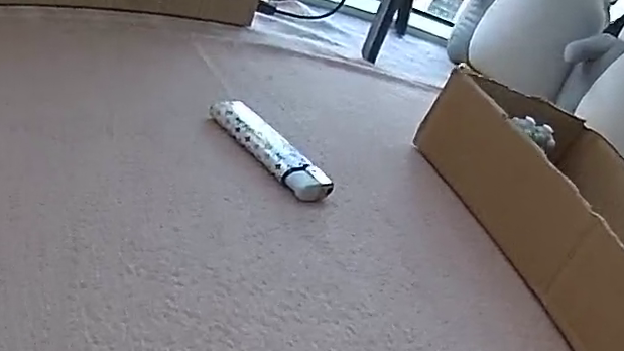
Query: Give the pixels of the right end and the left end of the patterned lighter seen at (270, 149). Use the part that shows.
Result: (323, 200) and (217, 99)
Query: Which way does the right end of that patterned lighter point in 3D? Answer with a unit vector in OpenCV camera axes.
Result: [0.59, 0.60, -0.54]
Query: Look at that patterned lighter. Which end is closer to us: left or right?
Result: Right
